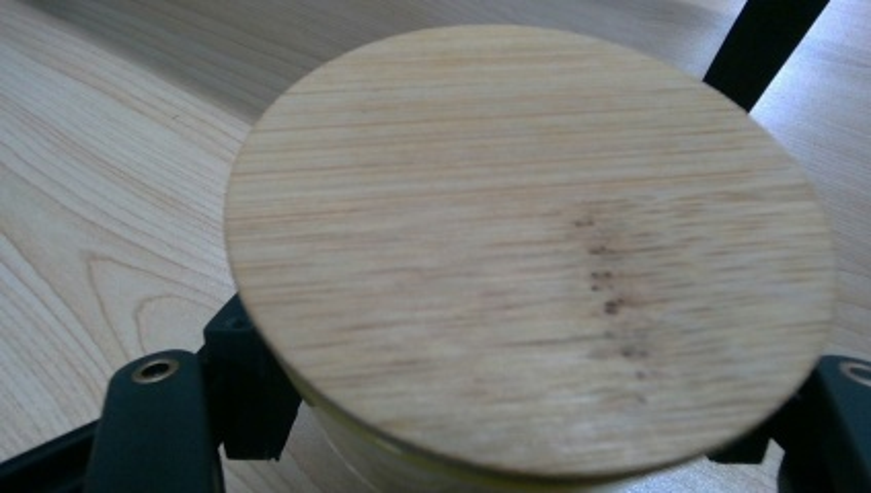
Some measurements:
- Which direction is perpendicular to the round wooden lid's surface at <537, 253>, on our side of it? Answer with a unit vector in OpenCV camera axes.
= [0.02, -0.57, -0.82]
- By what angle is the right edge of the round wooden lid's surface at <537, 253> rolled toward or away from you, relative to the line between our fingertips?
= 1 degree away.
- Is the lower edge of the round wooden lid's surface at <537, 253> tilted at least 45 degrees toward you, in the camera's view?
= No.
